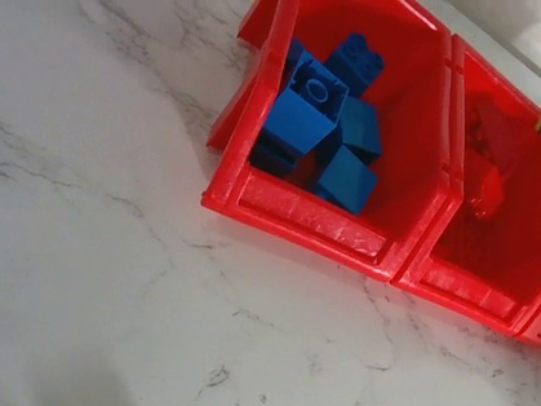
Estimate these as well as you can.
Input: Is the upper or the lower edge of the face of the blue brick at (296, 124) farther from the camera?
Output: lower
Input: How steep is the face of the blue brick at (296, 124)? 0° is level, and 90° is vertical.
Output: 89 degrees
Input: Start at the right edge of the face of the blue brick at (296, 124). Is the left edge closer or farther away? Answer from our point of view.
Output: farther away
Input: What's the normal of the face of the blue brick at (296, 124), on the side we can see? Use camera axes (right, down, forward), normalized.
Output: [-0.22, 0.78, -0.58]
